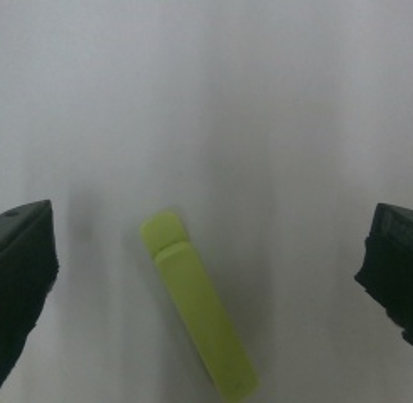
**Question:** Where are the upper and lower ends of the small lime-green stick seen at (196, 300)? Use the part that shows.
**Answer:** (155, 214) and (243, 400)

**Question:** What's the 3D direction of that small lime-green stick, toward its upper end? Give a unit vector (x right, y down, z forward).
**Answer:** x=-0.42, y=-0.90, z=-0.10

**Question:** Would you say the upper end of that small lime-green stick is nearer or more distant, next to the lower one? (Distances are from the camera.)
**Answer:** nearer

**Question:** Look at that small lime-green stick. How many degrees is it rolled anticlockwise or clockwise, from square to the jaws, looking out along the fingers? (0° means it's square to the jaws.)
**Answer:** anticlockwise by 26 deg

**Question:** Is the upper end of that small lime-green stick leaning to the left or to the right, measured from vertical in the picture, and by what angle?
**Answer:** left by 25 deg

